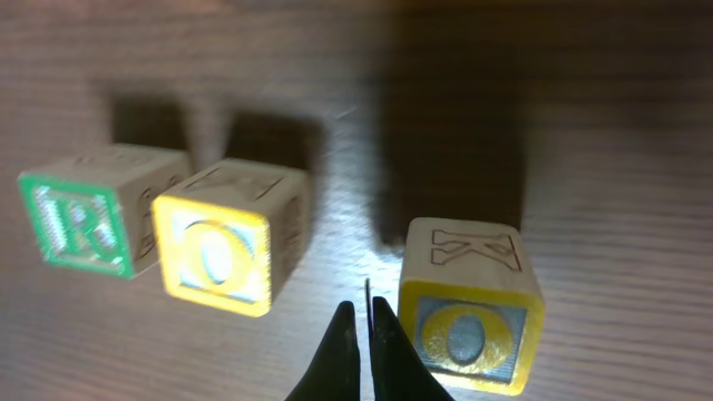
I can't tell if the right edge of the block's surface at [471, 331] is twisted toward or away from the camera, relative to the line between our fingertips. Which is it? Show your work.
Normal (right, down, forward): x=-0.16, y=0.28, z=-0.95
Line between the fingertips: x=1.00, y=0.01, z=0.00
Result: toward

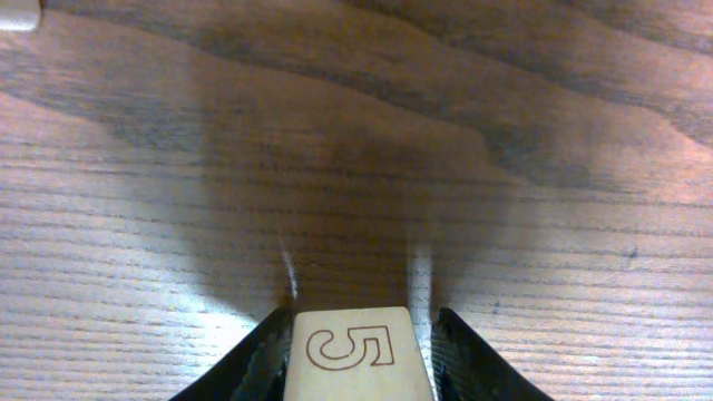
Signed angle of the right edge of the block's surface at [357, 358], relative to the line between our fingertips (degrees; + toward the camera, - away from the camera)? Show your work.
Normal (right, down, forward): x=0.00, y=-0.89, z=-0.46
Line between the fingertips: x=1.00, y=0.01, z=-0.01
Result: 0

